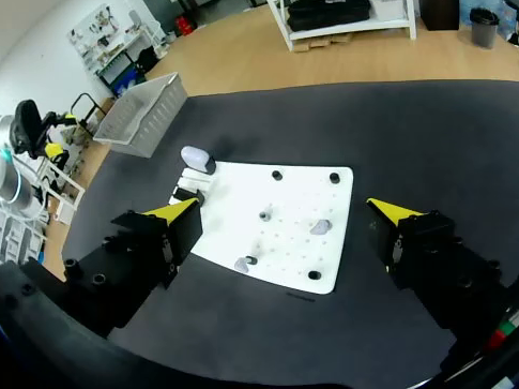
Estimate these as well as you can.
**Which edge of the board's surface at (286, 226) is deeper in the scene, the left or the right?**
the left edge

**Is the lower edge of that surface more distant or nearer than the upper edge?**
nearer

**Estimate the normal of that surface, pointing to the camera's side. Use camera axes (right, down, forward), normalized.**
[-0.44, -0.40, -0.80]

